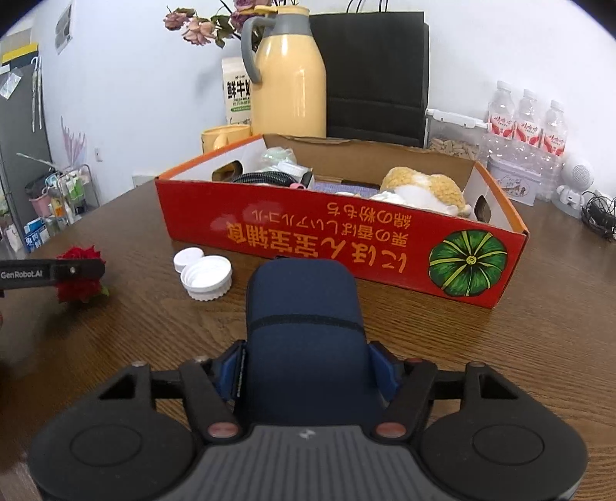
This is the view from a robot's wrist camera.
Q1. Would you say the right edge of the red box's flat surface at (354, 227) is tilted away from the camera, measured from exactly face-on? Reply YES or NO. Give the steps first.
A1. Normal (right, down, forward): (-0.35, 0.54, -0.76)
Result: NO

